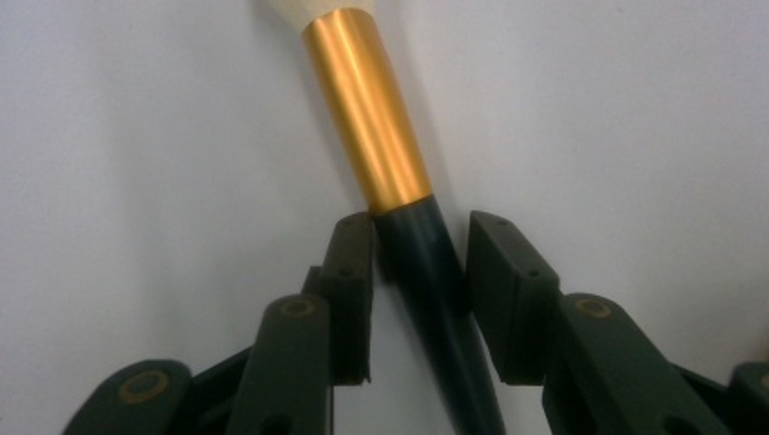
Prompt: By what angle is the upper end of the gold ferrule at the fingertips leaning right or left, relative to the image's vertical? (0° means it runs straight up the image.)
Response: 18° left

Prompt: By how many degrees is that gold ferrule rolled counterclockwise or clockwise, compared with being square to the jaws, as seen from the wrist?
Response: 19° counterclockwise

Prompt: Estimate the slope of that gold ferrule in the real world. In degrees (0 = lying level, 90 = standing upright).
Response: 0°

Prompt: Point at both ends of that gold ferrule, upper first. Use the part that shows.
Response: <336, 10> and <400, 206>

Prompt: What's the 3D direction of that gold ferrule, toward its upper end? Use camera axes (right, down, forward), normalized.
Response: x=-0.31, y=-0.95, z=-0.07

